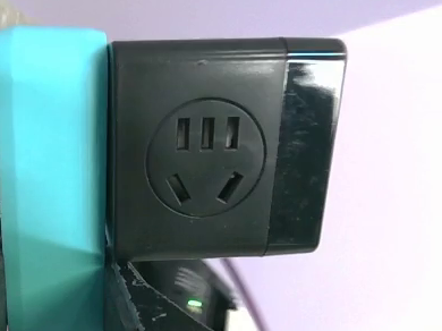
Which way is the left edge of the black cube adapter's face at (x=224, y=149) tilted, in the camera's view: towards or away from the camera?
towards

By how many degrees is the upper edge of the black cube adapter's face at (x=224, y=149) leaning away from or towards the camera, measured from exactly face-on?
8 degrees towards

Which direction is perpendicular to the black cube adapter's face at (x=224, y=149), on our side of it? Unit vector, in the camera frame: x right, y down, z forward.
x=0.31, y=0.16, z=-0.94

